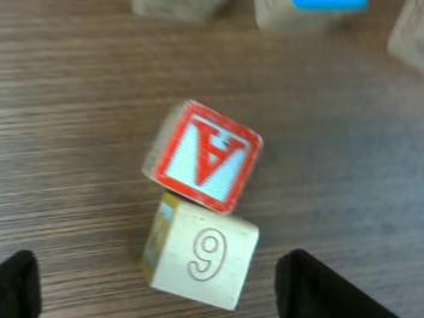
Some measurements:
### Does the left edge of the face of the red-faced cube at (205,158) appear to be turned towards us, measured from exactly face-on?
yes

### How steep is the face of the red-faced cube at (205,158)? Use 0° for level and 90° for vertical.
2 degrees

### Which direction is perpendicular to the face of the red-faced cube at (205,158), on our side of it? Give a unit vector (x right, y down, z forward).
x=0.23, y=0.06, z=-0.97

